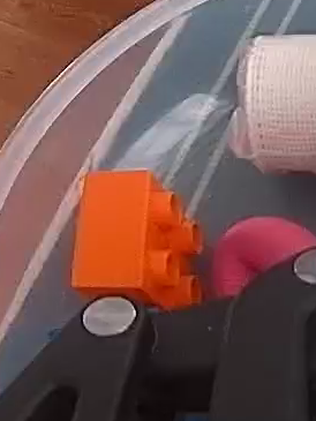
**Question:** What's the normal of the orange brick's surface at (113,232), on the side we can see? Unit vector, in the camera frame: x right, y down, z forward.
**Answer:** (-0.35, -0.45, -0.82)

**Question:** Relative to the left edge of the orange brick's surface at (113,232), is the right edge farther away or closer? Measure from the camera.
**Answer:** Closer.

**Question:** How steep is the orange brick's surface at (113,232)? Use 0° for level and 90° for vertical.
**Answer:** 3 degrees.

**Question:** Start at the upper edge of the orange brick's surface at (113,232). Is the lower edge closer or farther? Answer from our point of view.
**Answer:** Closer.

